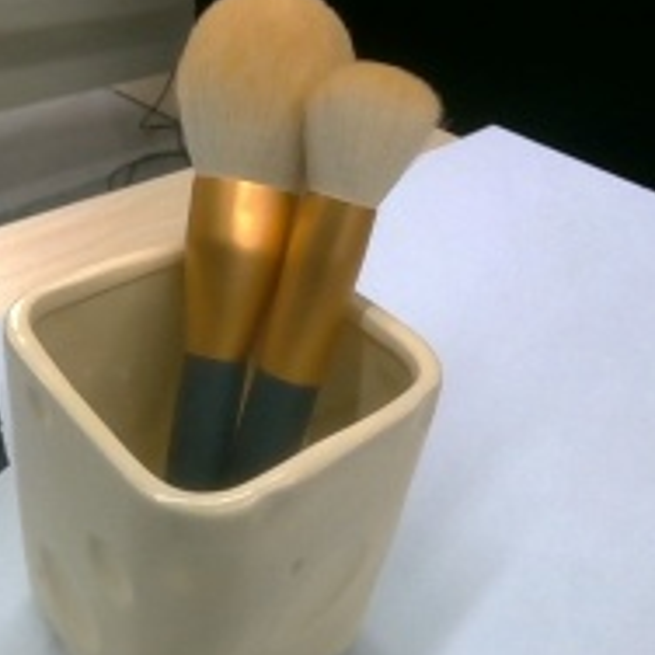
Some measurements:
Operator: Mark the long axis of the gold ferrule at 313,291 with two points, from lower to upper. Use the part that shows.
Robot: 287,381 and 340,200
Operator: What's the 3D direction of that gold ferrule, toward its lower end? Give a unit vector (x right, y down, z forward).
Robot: x=-0.28, y=0.93, z=0.23
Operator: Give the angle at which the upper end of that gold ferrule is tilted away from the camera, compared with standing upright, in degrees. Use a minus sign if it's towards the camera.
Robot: 23
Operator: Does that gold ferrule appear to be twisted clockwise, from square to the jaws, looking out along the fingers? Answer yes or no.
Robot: yes
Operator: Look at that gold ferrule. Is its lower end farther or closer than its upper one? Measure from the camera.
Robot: farther
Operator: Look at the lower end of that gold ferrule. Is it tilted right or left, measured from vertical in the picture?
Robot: left
